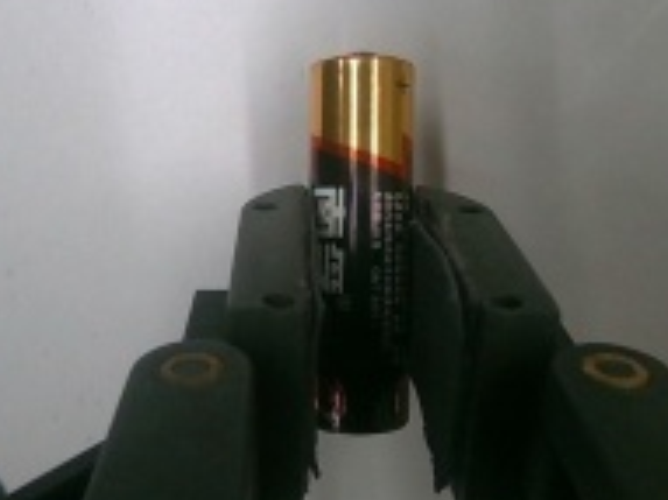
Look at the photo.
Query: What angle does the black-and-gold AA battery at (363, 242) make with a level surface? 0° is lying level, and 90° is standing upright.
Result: 6°.
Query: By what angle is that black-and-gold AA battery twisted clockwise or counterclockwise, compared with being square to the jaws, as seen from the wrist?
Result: 0°.
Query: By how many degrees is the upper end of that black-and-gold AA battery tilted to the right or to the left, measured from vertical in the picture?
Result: Right by 1°.
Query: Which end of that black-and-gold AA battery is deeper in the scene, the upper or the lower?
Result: Lower.
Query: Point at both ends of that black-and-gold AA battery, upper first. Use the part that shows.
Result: (365, 53) and (361, 432)
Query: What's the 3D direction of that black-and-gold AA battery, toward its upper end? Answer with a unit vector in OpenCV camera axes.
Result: (0.00, -0.99, -0.17)
